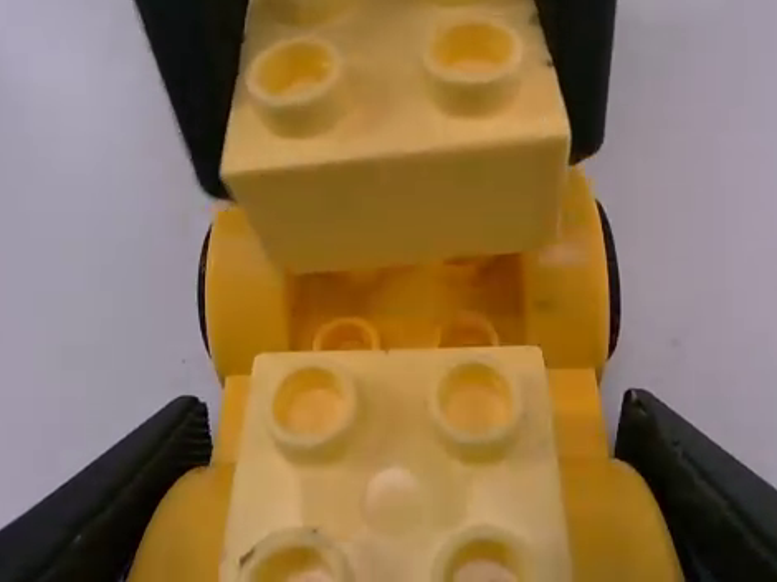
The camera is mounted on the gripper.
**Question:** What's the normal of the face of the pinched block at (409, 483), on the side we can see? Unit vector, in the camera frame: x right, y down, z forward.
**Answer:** x=-0.08, y=-0.48, z=-0.87

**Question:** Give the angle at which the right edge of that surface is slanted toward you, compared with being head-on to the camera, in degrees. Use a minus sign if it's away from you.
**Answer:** 3

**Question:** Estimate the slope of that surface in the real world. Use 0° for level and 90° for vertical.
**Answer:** 2 deg.

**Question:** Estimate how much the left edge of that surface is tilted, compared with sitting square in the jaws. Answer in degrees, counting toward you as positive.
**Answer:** -2

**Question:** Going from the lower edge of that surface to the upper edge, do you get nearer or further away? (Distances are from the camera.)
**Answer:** Further away.

